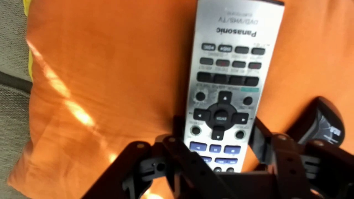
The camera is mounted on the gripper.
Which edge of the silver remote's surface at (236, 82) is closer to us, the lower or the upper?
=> Upper
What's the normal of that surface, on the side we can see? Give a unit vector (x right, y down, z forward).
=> (-0.03, 0.35, -0.94)
